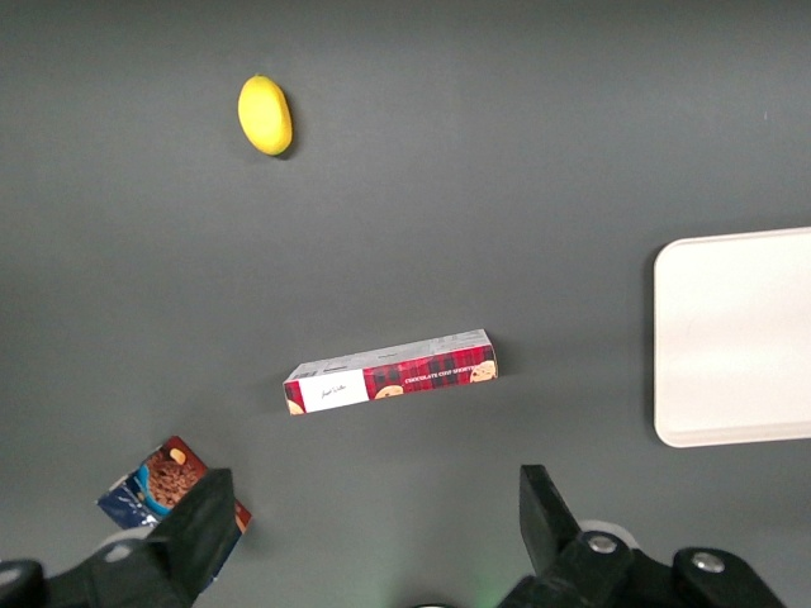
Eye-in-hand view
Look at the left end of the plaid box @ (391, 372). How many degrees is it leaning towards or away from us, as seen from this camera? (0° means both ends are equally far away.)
Away by 4°.
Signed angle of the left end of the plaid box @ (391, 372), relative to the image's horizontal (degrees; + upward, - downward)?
-12
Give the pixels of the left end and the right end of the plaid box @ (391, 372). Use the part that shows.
(286, 394) and (493, 350)
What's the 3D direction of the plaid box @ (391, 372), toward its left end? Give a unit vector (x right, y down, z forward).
(-0.98, 0.21, 0.01)
